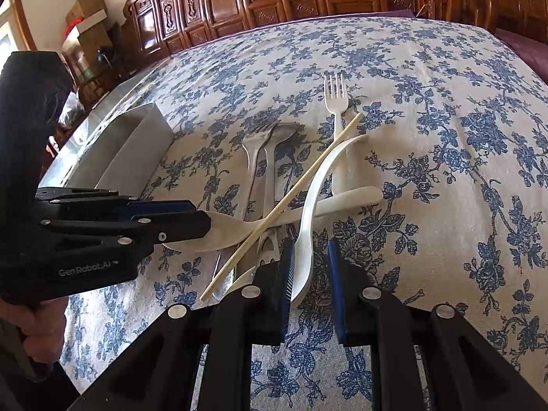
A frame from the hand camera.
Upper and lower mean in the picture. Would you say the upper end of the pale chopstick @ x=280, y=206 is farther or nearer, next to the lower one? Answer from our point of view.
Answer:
farther
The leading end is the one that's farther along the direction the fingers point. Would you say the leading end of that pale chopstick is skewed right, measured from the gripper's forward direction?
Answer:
yes
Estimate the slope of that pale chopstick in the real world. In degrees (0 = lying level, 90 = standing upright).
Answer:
2°
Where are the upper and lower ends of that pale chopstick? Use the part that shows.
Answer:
x=362, y=113 and x=200, y=299
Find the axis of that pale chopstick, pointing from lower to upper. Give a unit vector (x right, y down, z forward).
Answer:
(0.64, -0.73, 0.23)
